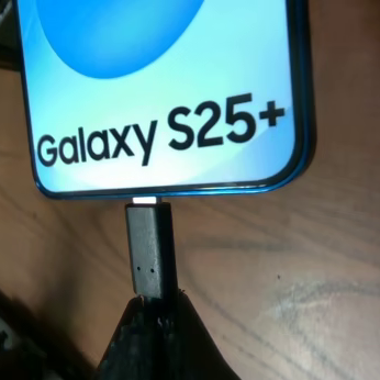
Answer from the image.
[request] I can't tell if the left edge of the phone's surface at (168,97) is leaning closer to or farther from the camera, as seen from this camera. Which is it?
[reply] farther from the camera
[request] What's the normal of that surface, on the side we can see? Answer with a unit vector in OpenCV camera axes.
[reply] [-0.34, 0.13, -0.93]
